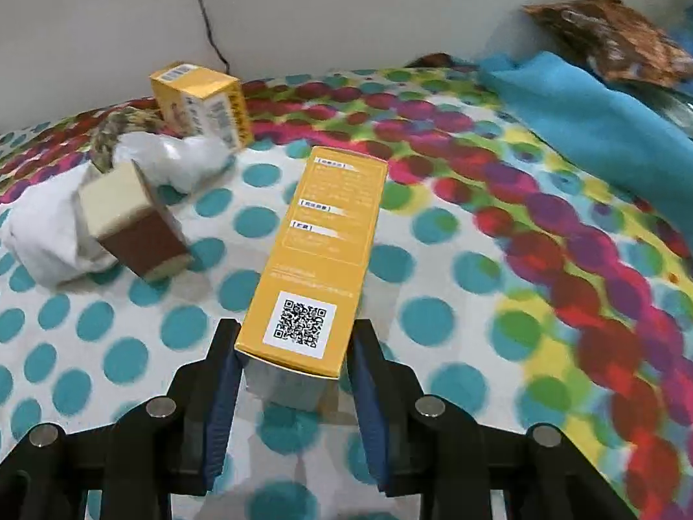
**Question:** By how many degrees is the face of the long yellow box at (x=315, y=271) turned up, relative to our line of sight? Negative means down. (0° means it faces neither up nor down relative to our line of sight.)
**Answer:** 31

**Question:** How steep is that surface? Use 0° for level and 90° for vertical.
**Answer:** 13°.

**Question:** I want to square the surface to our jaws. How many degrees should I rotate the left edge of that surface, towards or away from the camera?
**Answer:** Turn it away from the camera by 1°.

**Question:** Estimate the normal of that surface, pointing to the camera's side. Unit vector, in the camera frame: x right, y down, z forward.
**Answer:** [0.13, -0.54, -0.83]

